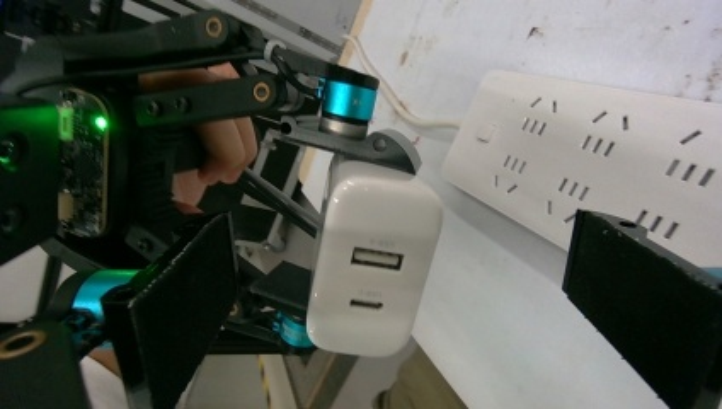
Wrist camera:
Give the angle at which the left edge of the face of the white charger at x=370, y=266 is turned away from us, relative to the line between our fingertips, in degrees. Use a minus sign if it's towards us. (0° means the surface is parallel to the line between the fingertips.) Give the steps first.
Normal (right, down, forward): (0.01, 0.26, -0.96)
Line between the fingertips: (1.00, 0.01, 0.01)
Result: 0
